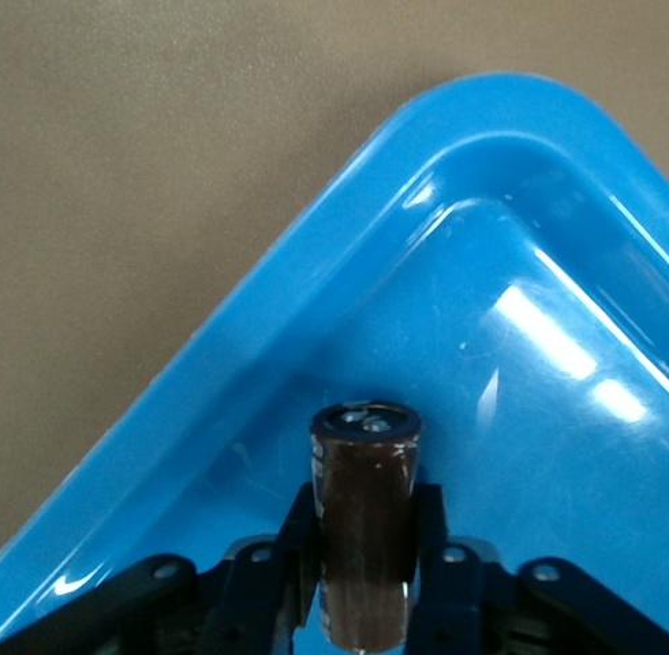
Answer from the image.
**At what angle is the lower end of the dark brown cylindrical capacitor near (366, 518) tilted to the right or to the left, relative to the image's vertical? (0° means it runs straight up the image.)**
to the right by 2°

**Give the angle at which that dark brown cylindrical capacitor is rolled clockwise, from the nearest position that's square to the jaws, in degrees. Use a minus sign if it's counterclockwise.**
0

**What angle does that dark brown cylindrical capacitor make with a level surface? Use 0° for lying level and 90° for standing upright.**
2°

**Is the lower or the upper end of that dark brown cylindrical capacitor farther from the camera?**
the lower end

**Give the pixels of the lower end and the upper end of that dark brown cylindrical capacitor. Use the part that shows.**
(371, 651) and (361, 402)

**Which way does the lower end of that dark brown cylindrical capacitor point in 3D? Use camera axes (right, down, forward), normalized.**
[0.05, 0.98, 0.20]

